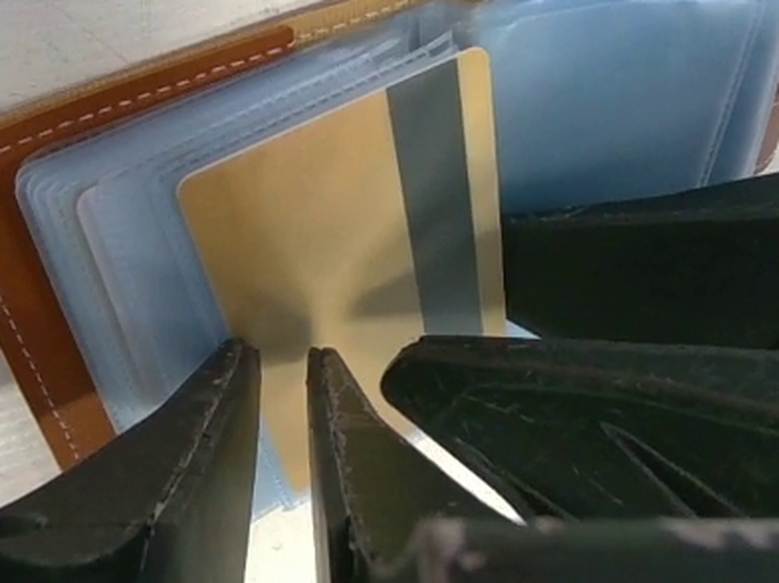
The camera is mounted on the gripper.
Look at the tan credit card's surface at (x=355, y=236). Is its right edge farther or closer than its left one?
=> Farther.
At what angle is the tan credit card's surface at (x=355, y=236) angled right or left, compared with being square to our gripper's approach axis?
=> Right by 26°.
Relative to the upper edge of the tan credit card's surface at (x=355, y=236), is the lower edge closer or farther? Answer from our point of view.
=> Farther.
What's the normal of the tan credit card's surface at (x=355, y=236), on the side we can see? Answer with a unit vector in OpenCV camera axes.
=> [0.48, 0.54, -0.69]
